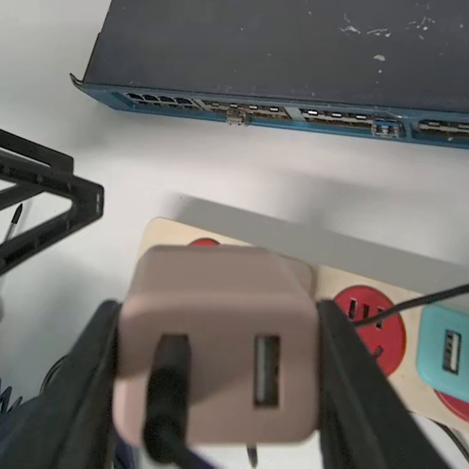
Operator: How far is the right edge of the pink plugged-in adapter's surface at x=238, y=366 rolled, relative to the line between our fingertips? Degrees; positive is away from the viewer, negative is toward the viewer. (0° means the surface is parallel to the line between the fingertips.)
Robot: 2
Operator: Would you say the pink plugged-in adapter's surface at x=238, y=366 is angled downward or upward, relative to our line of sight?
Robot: down
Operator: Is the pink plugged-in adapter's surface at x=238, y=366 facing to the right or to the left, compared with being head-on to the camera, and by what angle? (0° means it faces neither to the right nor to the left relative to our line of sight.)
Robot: 5° right
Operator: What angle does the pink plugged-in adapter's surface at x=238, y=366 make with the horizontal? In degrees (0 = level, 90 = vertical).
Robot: 33°
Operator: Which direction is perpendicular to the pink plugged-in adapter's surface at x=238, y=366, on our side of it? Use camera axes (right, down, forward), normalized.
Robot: (0.07, 0.22, -0.97)
